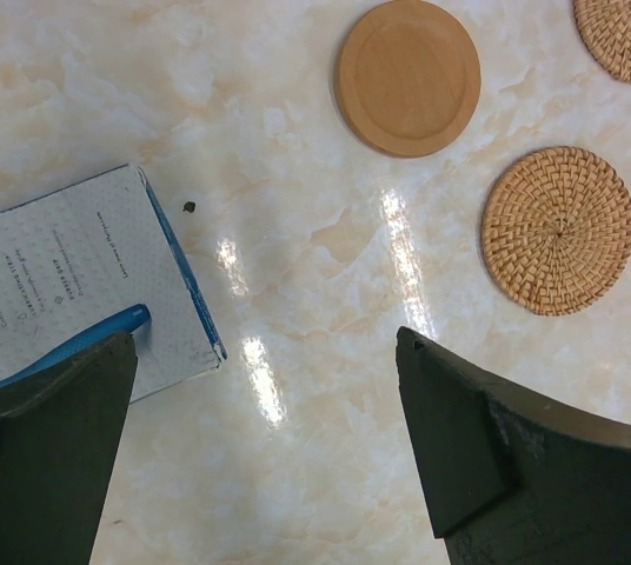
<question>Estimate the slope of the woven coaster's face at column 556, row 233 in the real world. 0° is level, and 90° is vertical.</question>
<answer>0 deg</answer>
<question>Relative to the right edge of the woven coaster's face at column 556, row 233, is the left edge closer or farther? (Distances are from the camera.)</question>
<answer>closer</answer>
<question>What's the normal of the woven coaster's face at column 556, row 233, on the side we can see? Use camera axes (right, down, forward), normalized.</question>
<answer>(0.25, 0.08, -0.97)</answer>
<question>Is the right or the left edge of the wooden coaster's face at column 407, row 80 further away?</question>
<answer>right</answer>
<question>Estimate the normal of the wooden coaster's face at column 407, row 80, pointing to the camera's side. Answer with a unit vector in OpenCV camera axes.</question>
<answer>(0.26, 0.08, -0.96)</answer>
